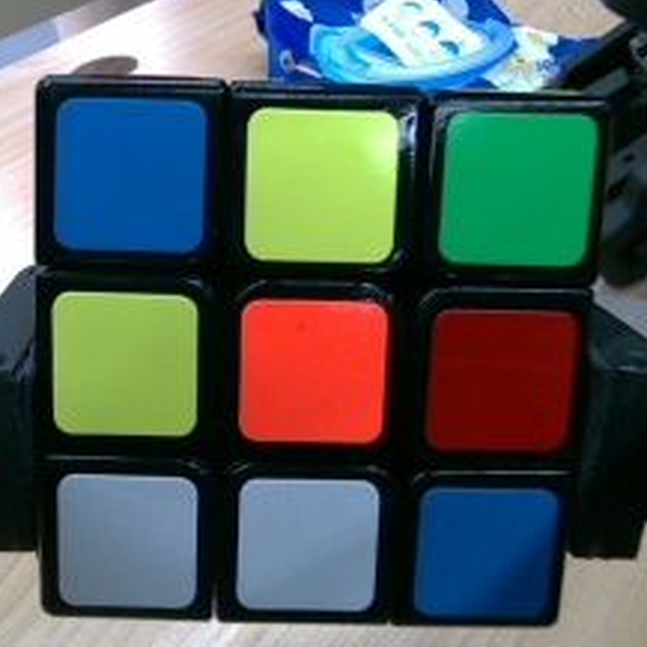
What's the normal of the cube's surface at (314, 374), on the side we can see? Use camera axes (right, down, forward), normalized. x=0.11, y=0.20, z=-0.97
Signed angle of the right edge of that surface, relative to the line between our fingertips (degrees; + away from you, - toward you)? -4
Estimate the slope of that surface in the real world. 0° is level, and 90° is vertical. 58 deg.
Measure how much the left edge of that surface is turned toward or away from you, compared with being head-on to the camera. Toward by 5 deg.
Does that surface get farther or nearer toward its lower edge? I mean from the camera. Farther.
